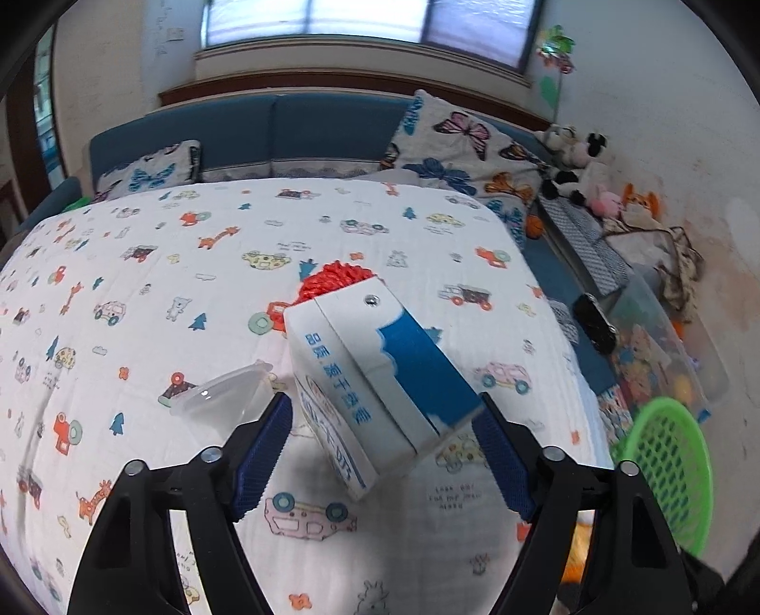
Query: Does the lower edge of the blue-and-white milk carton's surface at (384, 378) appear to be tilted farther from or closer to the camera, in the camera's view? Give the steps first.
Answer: Normal (right, down, forward): [0.14, -0.66, -0.74]
Result: Closer
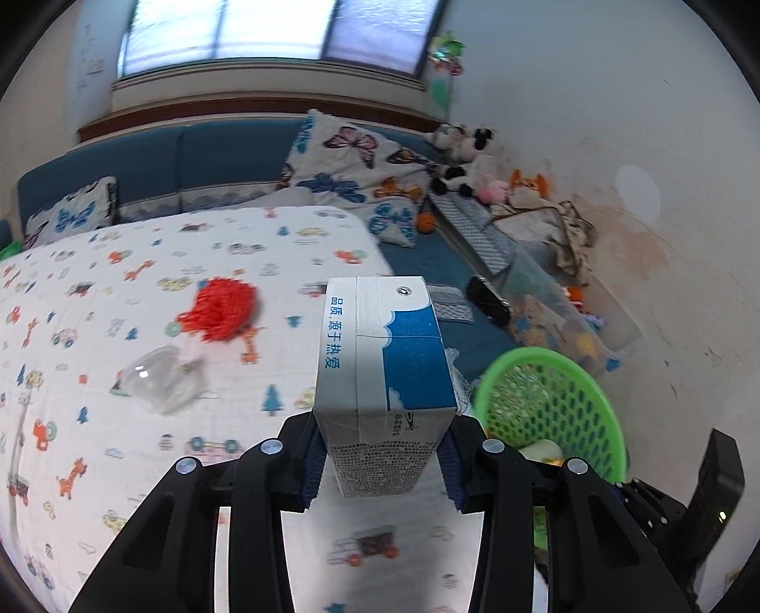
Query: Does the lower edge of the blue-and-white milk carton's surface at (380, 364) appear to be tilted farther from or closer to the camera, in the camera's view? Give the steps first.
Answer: Normal (right, down, forward): [0.00, -0.72, -0.70]
Result: Closer
